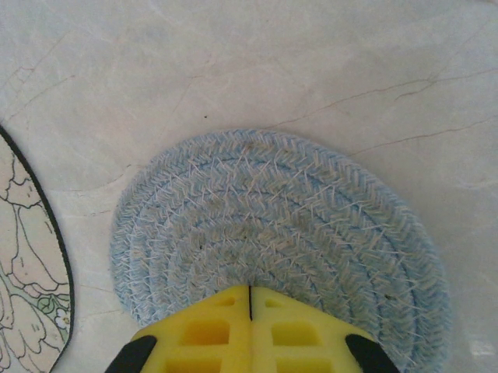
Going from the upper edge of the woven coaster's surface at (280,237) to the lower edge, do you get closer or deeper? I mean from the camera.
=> Deeper.
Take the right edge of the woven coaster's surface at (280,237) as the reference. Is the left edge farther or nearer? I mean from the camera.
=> Farther.
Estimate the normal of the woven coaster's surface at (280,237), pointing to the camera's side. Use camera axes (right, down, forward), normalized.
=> x=-0.37, y=0.24, z=-0.90
